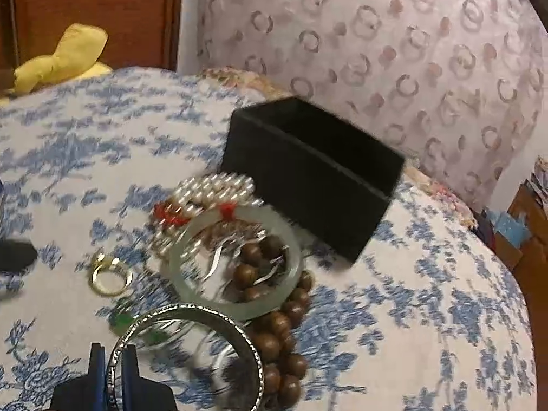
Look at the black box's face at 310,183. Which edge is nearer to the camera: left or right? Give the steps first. Normal (right, down, forward): (-0.47, 0.36, -0.80)
Result: Right
